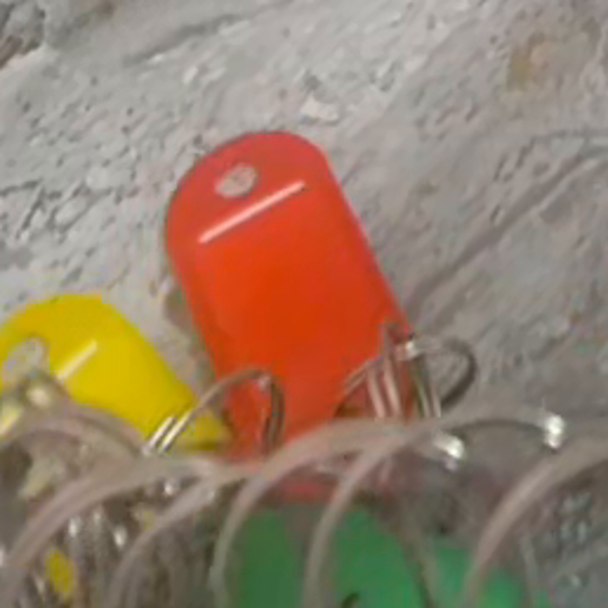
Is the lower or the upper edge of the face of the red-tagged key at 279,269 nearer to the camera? lower
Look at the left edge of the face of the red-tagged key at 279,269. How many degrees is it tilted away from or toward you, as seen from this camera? away by 9 degrees
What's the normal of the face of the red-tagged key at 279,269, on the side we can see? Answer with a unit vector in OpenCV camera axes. x=-0.13, y=-0.51, z=-0.85
